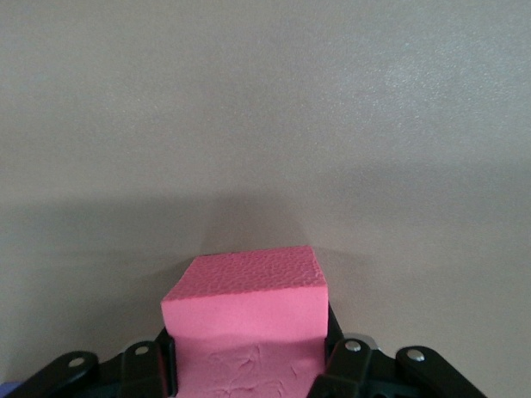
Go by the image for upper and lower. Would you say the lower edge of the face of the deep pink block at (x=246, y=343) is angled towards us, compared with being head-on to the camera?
no

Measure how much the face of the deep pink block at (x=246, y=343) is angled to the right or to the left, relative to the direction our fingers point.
2 deg right

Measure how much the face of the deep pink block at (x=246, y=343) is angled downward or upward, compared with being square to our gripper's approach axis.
3 deg down

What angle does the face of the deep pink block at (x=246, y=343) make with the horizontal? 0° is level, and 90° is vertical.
4 deg

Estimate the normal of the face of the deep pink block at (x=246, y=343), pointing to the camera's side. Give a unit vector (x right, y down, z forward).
(0.01, 0.18, -0.98)

